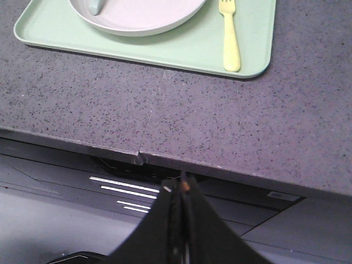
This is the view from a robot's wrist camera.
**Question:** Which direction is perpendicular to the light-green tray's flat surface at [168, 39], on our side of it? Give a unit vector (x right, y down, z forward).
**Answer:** (-0.04, -0.44, -0.90)

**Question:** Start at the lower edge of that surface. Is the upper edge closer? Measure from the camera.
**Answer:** No.

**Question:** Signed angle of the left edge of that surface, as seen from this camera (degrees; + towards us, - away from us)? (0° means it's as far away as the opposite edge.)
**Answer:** -5

